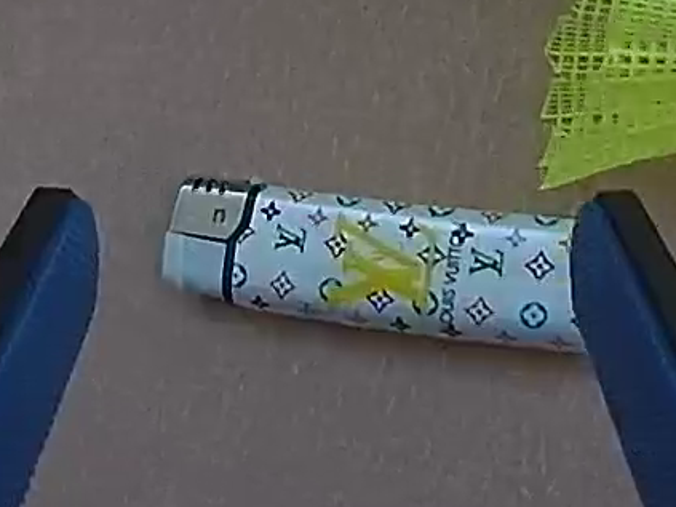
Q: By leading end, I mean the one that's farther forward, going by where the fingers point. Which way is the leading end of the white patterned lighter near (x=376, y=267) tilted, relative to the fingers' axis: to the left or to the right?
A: To the left.
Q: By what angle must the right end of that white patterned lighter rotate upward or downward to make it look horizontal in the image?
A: Turn it upward by 8°.
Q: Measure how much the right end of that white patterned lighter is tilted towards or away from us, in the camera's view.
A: Towards us by 18°.
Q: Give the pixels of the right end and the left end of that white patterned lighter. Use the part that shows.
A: (x=587, y=291) and (x=166, y=233)
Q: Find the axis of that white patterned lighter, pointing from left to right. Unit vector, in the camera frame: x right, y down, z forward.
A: (0.94, 0.14, -0.33)
